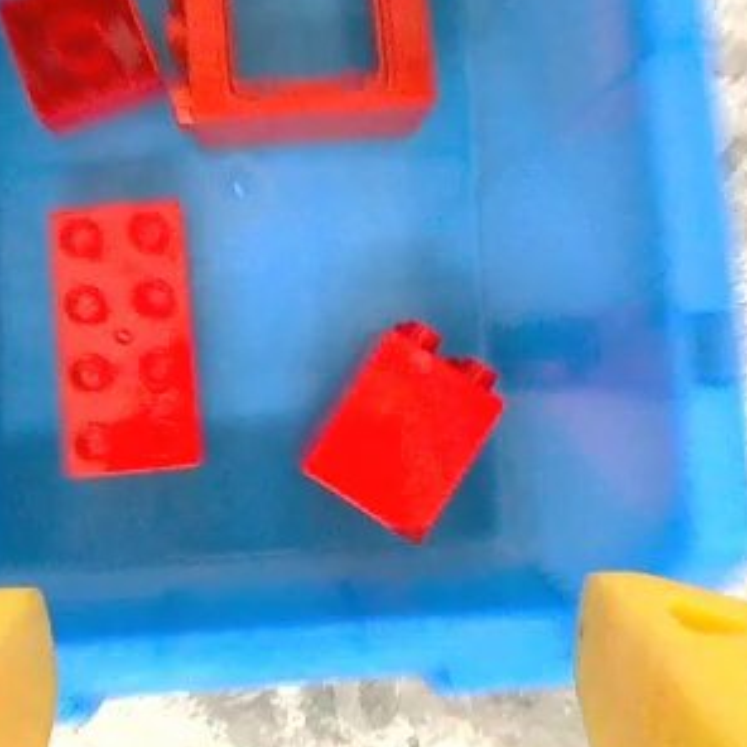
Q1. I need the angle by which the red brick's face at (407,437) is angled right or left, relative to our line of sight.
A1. 10 deg right

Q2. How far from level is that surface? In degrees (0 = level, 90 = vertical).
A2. 2 deg

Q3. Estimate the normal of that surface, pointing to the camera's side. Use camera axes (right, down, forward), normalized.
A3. [0.14, -0.01, -0.99]

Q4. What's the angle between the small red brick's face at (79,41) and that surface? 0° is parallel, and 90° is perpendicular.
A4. 14 deg

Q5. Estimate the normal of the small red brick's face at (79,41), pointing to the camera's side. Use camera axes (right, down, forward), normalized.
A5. [0.19, 0.23, -0.95]

